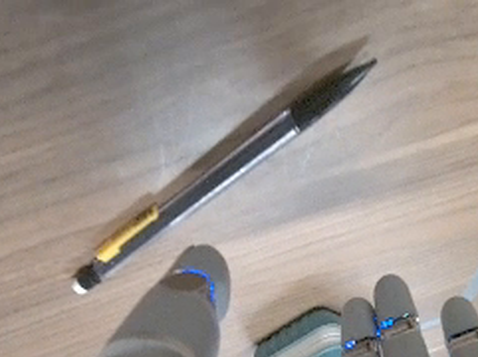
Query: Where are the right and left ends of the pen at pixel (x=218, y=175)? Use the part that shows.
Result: (x=373, y=60) and (x=69, y=284)
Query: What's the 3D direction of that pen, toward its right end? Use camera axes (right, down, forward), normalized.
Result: x=0.81, y=-0.51, z=-0.27
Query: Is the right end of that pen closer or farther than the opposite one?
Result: closer
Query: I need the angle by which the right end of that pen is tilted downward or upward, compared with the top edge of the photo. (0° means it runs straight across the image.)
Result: 36 degrees up
